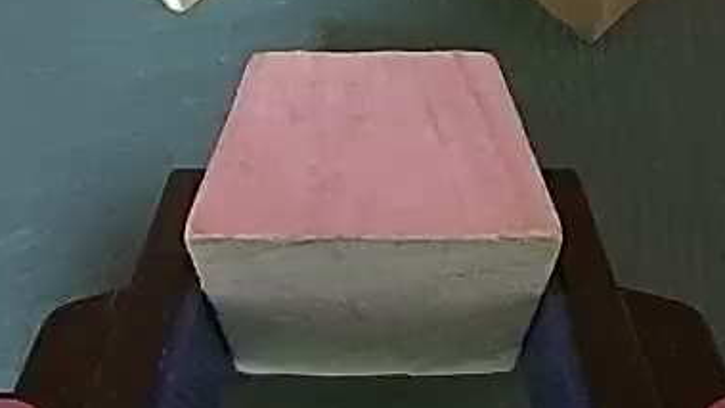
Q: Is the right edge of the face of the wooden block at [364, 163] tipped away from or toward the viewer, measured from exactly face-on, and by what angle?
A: Toward the viewer by 3°.
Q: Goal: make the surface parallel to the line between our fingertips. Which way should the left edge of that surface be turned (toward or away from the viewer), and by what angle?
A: Turn it toward the viewer by 2°.
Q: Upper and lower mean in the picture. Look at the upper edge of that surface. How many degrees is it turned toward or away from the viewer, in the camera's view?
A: Away from the viewer by 60°.
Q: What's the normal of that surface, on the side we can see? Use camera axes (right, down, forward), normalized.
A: x=-0.03, y=-0.85, z=-0.53
